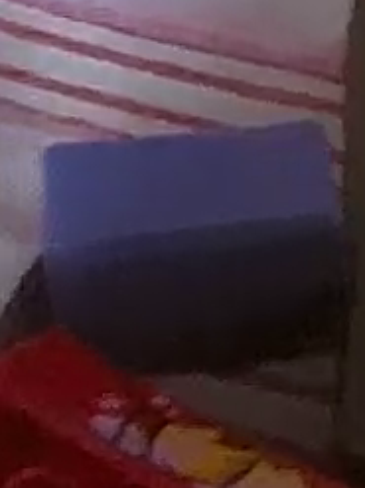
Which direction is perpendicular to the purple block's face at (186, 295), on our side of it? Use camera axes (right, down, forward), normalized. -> (0.10, 0.78, -0.62)
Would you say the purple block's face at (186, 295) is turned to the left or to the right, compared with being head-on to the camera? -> Right.
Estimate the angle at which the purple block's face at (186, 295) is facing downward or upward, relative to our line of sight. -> 54 deg down.
